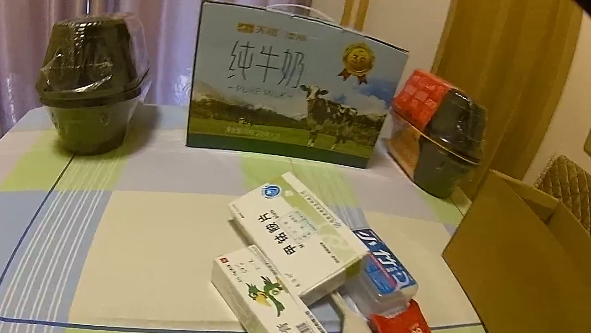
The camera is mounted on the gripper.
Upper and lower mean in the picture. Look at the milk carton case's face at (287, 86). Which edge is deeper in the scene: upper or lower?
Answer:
The lower edge.
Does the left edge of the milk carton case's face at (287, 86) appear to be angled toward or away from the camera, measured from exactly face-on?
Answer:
Toward the camera.
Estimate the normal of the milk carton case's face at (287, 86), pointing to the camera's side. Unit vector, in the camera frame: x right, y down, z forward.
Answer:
[0.25, 0.49, -0.84]
